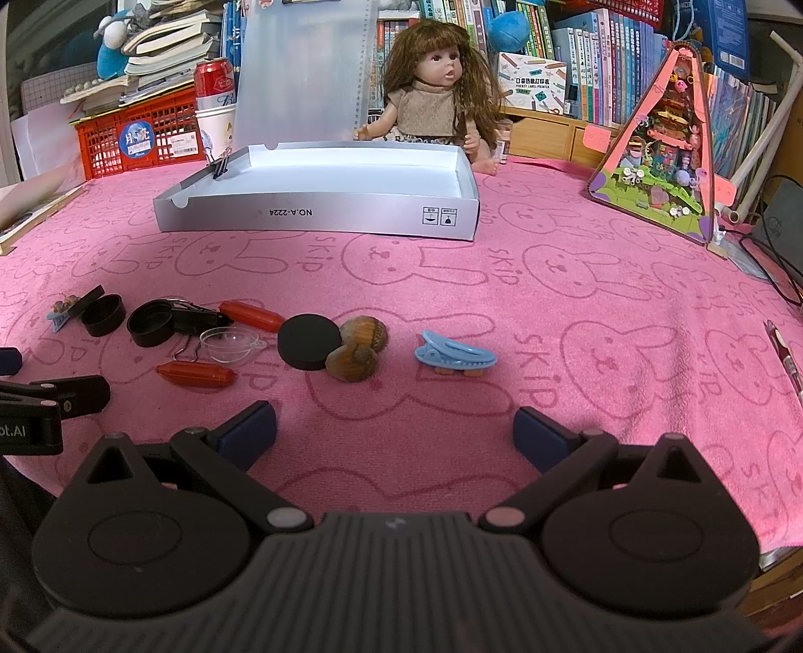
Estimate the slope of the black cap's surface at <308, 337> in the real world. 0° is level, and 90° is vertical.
8 degrees
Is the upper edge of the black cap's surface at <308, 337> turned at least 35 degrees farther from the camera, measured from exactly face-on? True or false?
true
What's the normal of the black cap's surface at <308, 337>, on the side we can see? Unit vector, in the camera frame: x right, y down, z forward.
(0.15, -0.71, -0.69)
